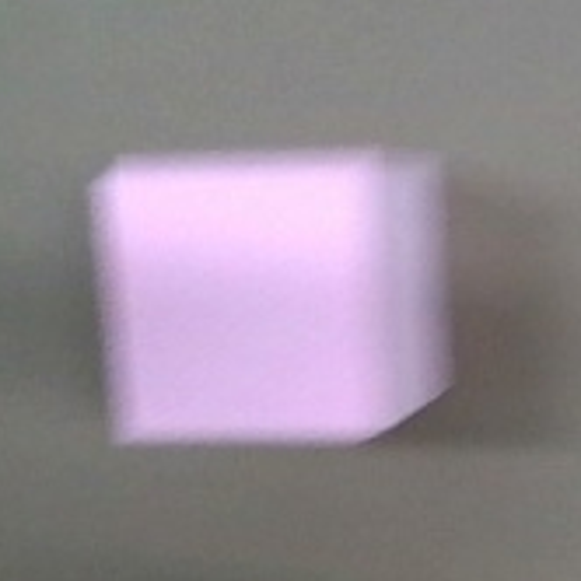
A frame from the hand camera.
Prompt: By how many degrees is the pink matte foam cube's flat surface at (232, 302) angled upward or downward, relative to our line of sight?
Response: Downward by 5 degrees.

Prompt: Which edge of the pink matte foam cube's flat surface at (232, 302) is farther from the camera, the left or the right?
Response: The left edge.

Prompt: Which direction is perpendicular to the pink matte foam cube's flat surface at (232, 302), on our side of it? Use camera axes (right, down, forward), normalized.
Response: (-0.31, 0.07, -0.95)

